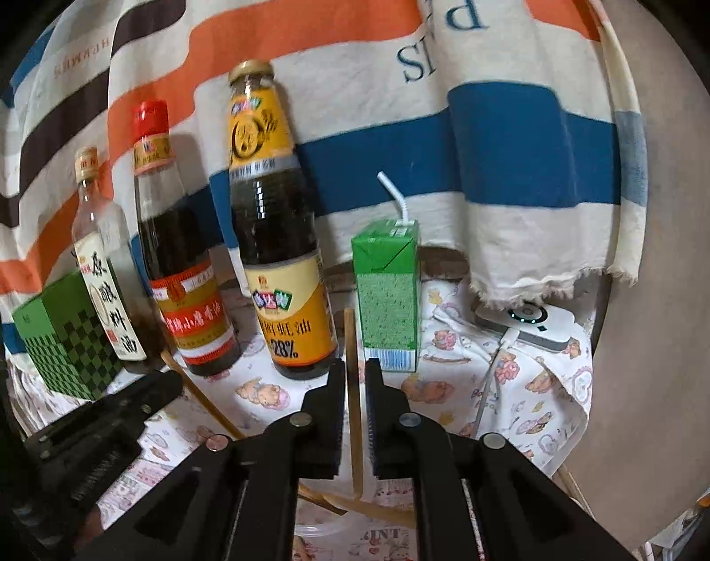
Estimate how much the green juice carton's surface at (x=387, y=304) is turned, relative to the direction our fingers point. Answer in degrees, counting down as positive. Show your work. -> Normal (right, down, forward): x=-0.22, y=0.38, z=-0.90
Fingers: x=0.00, y=-0.20, z=0.98
Result: 11
